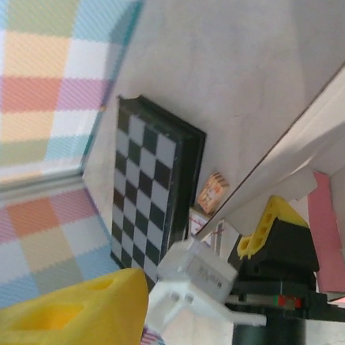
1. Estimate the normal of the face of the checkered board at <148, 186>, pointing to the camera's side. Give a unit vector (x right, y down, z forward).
(-0.80, 0.20, -0.57)
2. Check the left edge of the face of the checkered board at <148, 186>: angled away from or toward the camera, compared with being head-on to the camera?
Away
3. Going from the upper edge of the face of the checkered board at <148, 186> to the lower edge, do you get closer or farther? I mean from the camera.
Farther
